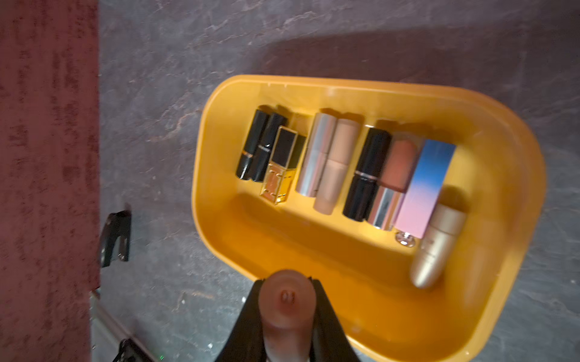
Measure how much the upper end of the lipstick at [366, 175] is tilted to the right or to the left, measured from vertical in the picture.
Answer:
to the right by 15°
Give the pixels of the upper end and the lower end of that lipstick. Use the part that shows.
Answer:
[379, 129] and [354, 220]
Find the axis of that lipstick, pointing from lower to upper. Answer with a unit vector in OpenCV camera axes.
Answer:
[0.23, -0.96, -0.16]
